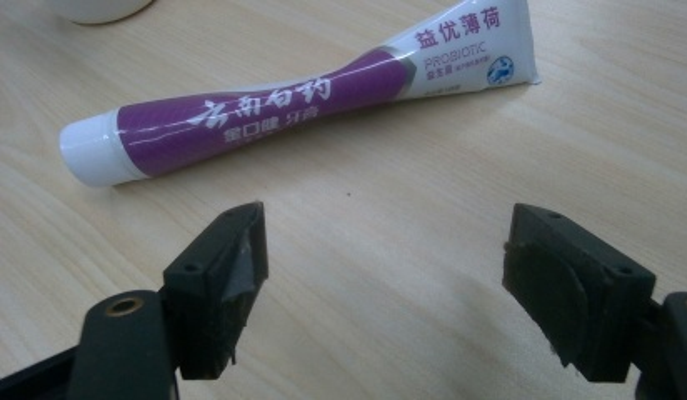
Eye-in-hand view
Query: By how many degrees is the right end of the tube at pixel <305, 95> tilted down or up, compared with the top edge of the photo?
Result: Up by 16 degrees.
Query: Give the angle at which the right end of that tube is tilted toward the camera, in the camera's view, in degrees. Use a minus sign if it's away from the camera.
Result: -5
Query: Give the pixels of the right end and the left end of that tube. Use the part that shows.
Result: <532, 29> and <67, 166>
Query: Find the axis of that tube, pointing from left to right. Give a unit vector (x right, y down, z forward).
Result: (0.95, -0.31, 0.07)
